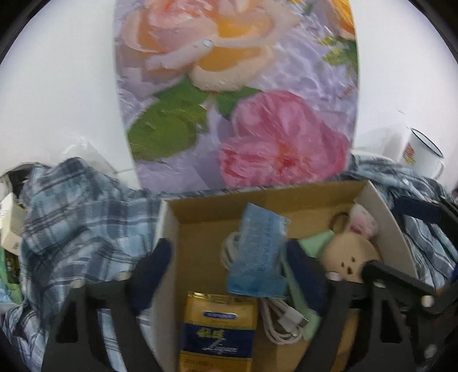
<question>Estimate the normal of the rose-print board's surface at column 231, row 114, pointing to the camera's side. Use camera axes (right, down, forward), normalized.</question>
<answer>x=0.04, y=0.51, z=-0.86</answer>
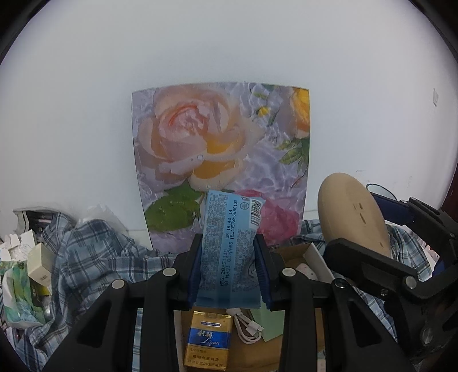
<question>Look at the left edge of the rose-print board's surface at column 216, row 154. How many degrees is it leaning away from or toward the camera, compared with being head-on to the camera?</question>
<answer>2° toward the camera.</answer>
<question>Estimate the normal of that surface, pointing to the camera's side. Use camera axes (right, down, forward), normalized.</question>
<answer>x=0.11, y=0.28, z=-0.96</answer>
